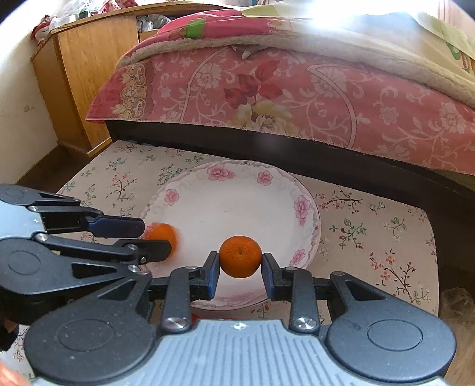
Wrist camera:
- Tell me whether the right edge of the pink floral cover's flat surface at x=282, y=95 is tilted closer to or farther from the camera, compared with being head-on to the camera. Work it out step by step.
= Normal (right, down, forward): (-0.46, 0.36, -0.82)
Result: Closer to the camera.
